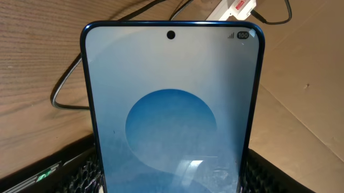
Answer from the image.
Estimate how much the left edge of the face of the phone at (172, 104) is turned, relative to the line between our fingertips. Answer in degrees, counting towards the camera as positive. -1
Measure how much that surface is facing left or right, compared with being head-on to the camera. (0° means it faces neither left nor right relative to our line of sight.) 2 degrees left
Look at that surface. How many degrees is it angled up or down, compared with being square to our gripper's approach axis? 9 degrees up
